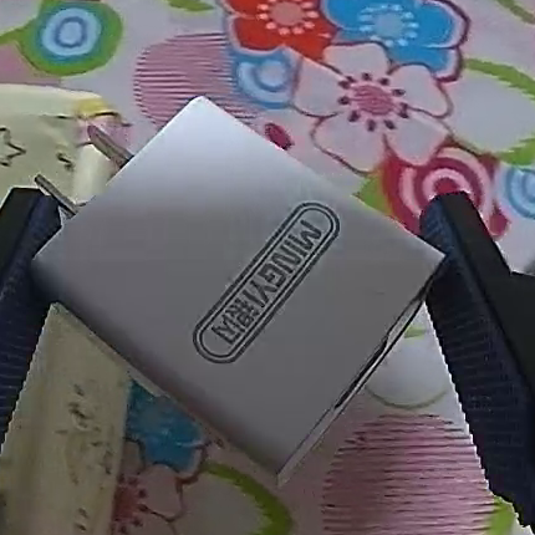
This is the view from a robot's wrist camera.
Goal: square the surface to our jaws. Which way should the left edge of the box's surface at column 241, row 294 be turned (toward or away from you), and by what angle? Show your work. Normal (right, down, forward): (-0.04, -0.36, -0.93)
Line between the fingertips: (1.00, 0.00, 0.04)
Result: Turn it toward me by 4 degrees.
